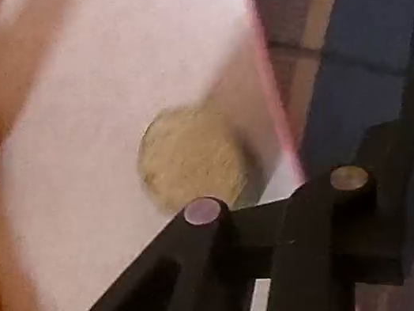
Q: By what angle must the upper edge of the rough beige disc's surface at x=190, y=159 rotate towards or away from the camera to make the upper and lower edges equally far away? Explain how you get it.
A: Normal (right, down, forward): (-0.33, -0.06, -0.94)
Result: turn it 3 degrees towards the camera
